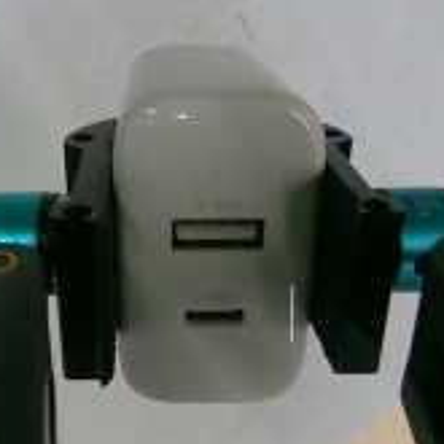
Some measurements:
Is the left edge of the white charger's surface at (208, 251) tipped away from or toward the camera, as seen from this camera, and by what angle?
6 degrees toward.

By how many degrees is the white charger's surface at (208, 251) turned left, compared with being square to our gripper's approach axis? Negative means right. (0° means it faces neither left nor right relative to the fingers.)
1

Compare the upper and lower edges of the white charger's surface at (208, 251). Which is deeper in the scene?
Lower.

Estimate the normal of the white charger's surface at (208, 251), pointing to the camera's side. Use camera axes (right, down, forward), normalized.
[0.11, 0.34, -0.93]

